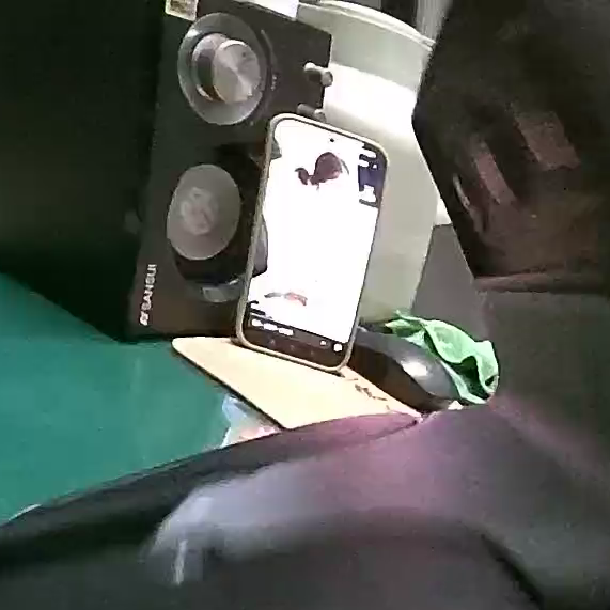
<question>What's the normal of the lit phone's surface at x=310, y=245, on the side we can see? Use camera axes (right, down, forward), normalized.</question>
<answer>[0.24, 0.21, -0.95]</answer>
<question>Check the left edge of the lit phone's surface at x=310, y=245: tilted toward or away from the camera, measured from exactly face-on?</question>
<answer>Toward</answer>
